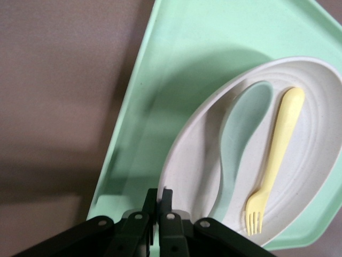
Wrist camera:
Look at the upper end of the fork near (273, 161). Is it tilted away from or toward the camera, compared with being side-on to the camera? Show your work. Ends: upper (299, 88); lower (247, 234)
Axis, lower to upper (right, down, forward): (0.14, -0.93, -0.34)
Result: Toward.
